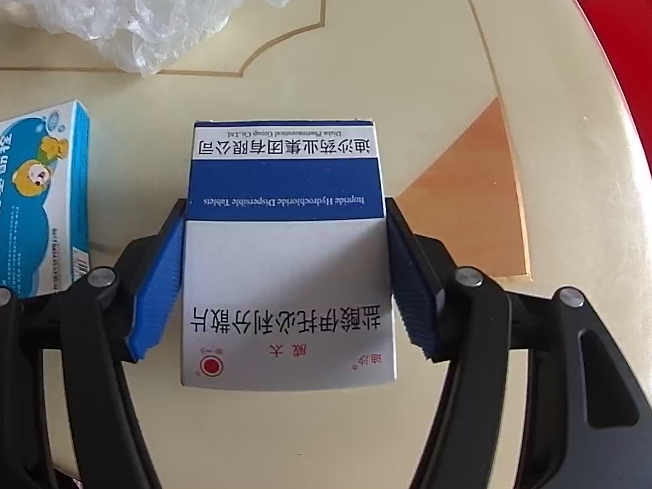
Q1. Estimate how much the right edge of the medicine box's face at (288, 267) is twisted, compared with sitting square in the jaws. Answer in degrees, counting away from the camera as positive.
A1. 0

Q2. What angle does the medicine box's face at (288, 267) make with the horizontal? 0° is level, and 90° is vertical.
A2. 6 deg

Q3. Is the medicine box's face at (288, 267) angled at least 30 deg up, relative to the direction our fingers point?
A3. yes

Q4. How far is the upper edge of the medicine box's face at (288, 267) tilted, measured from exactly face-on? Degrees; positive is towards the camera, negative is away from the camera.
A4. -4

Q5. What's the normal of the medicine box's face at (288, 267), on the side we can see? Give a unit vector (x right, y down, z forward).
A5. x=0.11, y=-0.14, z=-0.98

